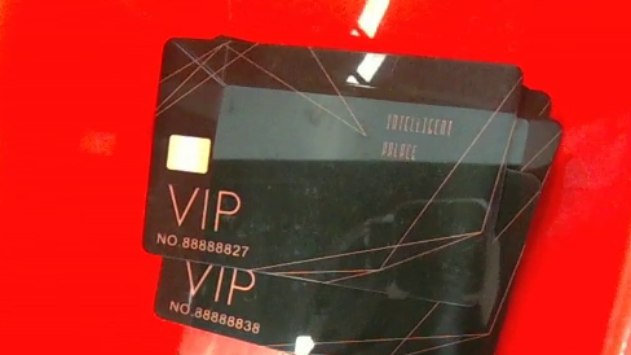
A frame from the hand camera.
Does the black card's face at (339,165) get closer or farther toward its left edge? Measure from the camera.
Farther
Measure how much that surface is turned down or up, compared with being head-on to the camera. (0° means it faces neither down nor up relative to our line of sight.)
9 degrees up
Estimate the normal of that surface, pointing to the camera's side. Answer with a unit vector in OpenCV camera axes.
[-0.20, -0.13, -0.97]
